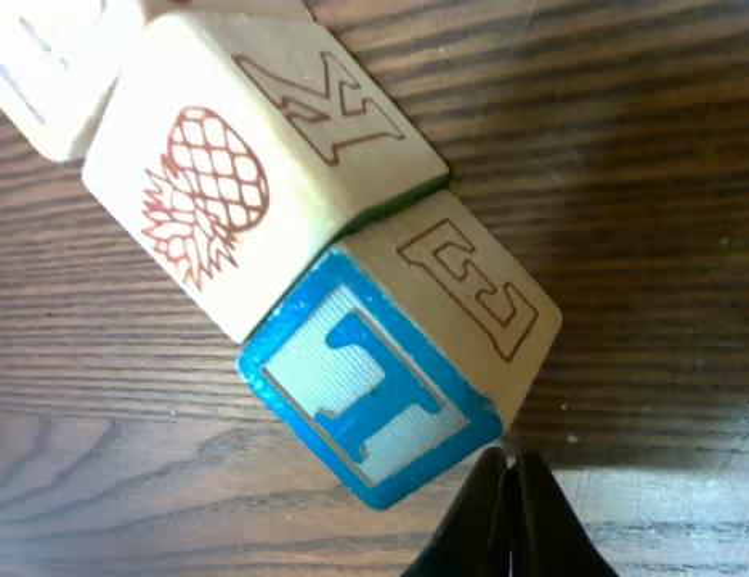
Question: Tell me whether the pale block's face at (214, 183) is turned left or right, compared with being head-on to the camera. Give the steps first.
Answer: Normal (right, down, forward): [-0.47, 0.33, -0.82]
Result: Left.

